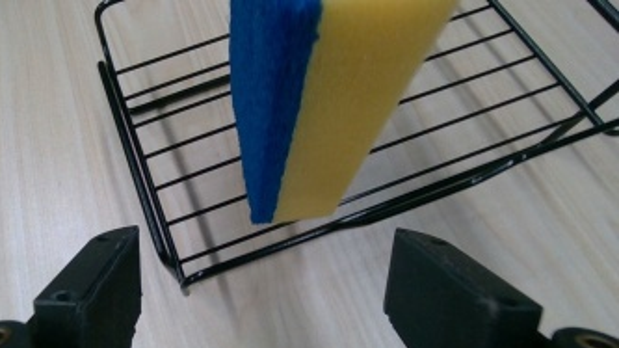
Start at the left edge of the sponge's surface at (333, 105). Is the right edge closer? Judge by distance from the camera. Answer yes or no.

no

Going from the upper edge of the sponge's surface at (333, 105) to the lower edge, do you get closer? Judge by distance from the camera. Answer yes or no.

no

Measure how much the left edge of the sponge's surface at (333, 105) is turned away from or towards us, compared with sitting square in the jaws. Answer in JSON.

{"direction": "towards", "degrees": 3}

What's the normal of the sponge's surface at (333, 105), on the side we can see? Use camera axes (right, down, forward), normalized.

x=0.15, y=0.84, z=-0.52

